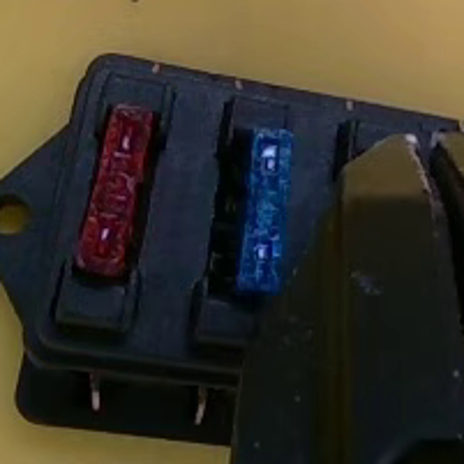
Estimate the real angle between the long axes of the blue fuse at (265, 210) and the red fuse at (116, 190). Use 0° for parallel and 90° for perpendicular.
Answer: 5 deg
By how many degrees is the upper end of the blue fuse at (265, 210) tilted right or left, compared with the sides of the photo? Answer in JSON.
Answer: {"direction": "right", "degrees": 6}
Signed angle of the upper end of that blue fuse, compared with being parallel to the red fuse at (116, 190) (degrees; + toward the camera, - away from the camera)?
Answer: -4
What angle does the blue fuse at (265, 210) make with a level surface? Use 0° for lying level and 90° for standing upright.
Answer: 7 deg
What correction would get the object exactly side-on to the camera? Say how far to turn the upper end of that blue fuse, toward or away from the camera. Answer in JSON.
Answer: {"turn": "toward", "degrees": 16}
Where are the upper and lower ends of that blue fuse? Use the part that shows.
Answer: (274, 129) and (255, 293)
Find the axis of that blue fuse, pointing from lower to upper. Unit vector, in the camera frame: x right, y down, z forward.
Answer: x=0.11, y=-0.96, z=0.24
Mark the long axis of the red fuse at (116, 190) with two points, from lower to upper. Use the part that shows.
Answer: (98, 276) and (133, 107)
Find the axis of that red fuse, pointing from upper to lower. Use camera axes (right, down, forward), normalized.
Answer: x=-0.15, y=0.97, z=-0.17
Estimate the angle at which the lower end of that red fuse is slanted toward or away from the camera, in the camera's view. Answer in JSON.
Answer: {"direction": "toward", "degrees": 11}
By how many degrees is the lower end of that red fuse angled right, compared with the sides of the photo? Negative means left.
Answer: -12
